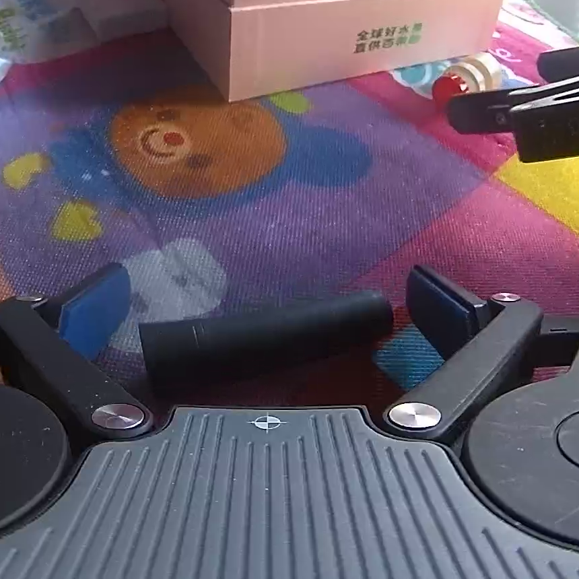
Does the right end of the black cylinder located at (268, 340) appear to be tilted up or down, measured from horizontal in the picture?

up

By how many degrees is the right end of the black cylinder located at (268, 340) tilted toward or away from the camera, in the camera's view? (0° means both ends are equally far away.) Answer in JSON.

{"direction": "away", "degrees": 21}

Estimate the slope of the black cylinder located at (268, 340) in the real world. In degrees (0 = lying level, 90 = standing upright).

7 degrees

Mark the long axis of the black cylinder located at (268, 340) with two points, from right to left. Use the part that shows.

(391, 309) and (145, 364)

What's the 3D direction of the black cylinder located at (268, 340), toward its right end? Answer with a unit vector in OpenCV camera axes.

[0.90, -0.18, 0.39]

